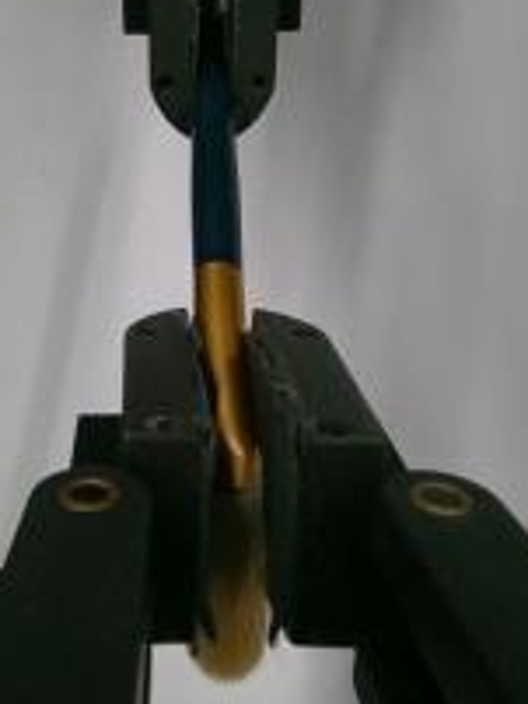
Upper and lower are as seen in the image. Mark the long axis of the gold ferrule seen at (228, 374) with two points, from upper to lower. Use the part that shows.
(213, 263) and (243, 488)
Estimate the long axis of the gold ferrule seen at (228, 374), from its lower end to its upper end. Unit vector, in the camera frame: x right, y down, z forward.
[-0.14, -0.87, 0.47]
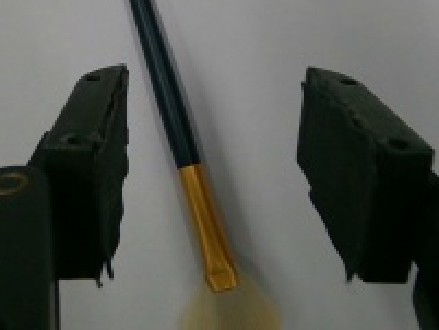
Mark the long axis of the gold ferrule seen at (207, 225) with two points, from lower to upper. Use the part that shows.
(225, 290) and (190, 166)
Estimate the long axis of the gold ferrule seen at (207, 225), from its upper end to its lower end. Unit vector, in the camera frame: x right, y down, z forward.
[0.28, 0.96, -0.05]
